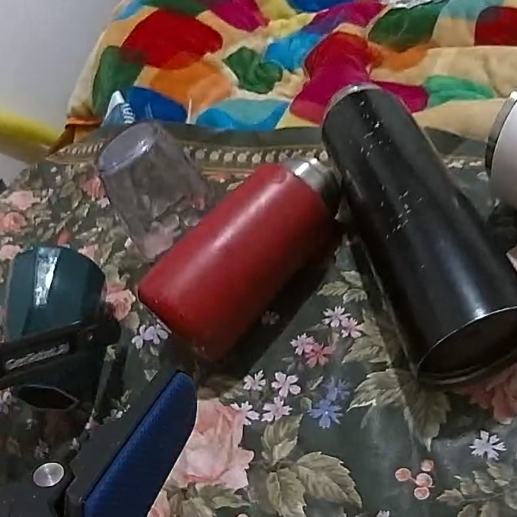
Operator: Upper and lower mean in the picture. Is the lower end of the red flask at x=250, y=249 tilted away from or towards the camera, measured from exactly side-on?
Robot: towards the camera
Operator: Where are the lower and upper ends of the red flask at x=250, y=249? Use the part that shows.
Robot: x=174, y=334 and x=329, y=167
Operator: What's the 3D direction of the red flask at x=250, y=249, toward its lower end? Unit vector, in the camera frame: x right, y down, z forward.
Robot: (-0.66, 0.71, -0.26)
